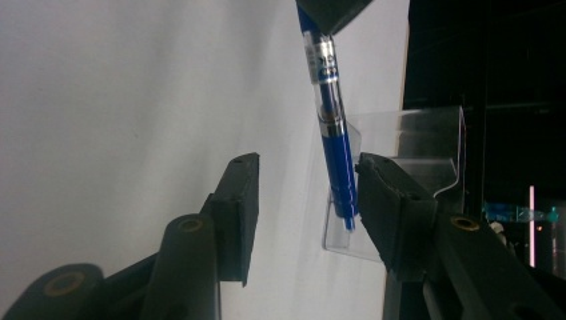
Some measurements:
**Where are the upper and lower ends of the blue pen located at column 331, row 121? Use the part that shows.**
column 312, row 3 and column 349, row 230

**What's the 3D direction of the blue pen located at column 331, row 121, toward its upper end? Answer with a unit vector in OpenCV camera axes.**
x=-0.22, y=-0.91, z=-0.35

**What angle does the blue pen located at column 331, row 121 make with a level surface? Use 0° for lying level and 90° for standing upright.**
0°

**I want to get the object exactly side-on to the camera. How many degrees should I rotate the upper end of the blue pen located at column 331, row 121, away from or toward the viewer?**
turn it away from the viewer by 17°

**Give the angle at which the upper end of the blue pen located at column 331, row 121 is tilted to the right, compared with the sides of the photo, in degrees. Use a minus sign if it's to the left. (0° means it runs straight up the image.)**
-9

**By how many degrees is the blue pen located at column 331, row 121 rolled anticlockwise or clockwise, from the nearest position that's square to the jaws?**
anticlockwise by 13°

